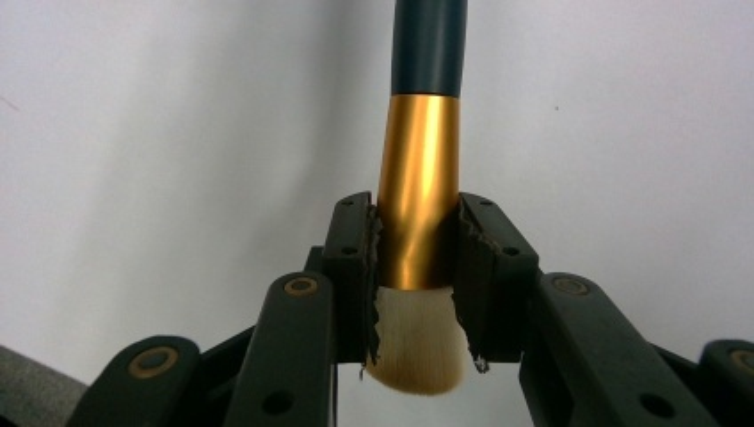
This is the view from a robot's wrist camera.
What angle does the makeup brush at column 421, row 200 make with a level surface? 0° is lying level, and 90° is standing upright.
12 degrees
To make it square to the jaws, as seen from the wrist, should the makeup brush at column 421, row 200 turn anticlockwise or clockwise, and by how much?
turn it anticlockwise by 3 degrees
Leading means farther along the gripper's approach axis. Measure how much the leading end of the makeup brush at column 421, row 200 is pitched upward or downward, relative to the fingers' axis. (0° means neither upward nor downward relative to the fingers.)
up by 74 degrees
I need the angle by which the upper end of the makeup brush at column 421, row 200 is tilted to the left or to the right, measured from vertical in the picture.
right by 3 degrees
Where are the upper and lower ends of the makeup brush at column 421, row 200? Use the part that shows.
column 430, row 0 and column 411, row 392
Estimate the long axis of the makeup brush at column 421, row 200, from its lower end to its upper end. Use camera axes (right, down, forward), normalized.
[0.05, -1.00, -0.03]
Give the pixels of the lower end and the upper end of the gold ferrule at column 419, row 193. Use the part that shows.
column 417, row 290 and column 422, row 94
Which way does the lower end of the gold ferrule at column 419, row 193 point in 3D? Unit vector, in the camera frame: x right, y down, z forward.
[-0.03, 1.00, 0.01]
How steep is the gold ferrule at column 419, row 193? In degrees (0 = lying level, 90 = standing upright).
13 degrees
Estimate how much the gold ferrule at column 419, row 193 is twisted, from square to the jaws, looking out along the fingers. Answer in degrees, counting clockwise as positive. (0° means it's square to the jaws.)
2
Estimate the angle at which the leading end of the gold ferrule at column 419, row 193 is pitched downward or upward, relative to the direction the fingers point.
up by 73 degrees
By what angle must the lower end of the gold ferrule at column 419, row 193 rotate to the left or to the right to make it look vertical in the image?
turn it right by 2 degrees
